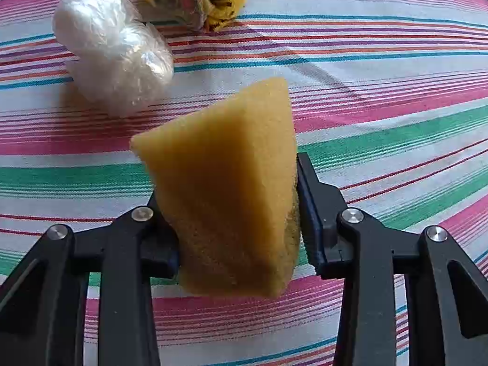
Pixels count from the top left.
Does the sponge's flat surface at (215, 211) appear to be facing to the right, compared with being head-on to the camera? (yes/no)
no
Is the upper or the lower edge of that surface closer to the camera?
the upper edge
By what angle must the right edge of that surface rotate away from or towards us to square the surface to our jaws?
turn it 5 deg away from us
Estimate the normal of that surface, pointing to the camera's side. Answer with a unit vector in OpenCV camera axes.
(-0.09, 0.47, -0.88)
